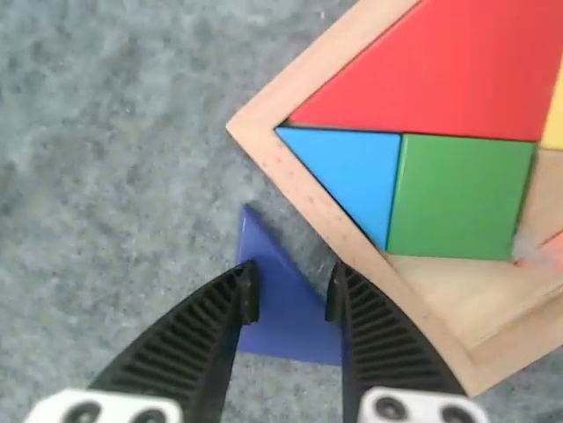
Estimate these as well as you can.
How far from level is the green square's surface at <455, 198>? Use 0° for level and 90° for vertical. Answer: 1°
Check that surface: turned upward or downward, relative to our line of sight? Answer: Down
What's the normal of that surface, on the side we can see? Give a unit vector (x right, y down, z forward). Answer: x=0.01, y=0.29, z=-0.96
